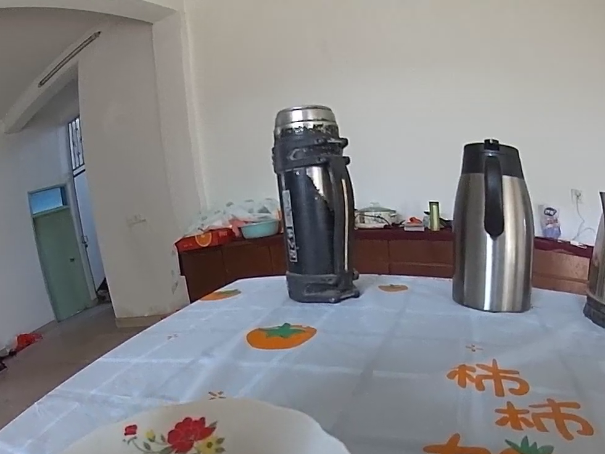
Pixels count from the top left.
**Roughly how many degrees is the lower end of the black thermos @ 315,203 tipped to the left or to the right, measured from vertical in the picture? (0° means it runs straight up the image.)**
to the right by 3°

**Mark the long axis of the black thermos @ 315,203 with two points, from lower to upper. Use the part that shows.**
320,304 and 309,104

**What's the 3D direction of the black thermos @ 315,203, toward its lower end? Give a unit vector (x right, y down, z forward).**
(0.07, 1.00, 0.04)

